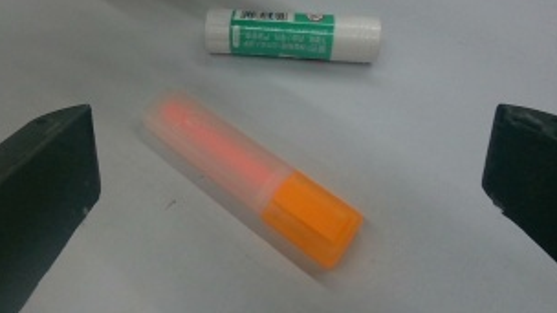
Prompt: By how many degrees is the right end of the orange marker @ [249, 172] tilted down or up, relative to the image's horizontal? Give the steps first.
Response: Ends: right [348, 246]; left [156, 103]
Result: down by 37°

